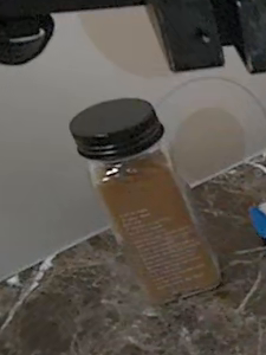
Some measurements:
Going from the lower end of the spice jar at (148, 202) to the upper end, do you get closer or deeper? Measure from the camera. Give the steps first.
Ends: upper (108, 100); lower (185, 297)
Axis, lower to upper (right, down, forward): [-0.29, -0.88, -0.38]
Result: closer
